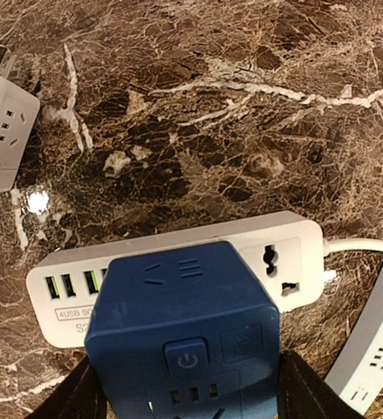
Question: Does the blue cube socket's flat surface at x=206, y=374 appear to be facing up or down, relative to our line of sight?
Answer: Down

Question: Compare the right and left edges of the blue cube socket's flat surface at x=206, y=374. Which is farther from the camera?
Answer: Right

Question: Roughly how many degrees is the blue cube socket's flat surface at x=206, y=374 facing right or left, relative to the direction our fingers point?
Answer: Right by 5°

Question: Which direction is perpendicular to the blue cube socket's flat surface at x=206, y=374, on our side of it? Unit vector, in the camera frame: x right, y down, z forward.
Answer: x=0.09, y=0.20, z=-0.98

